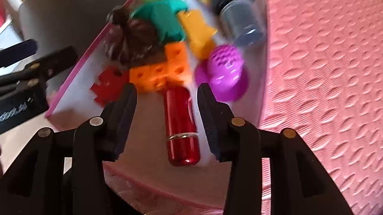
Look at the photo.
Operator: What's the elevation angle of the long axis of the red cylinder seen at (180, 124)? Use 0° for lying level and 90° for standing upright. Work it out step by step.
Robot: Ends: upper (173, 83); lower (186, 166)
Axis, lower to upper (right, down, forward): [-0.18, -0.89, 0.42]
Up: [-0.03, -0.33, -0.94]
Result: 6°.
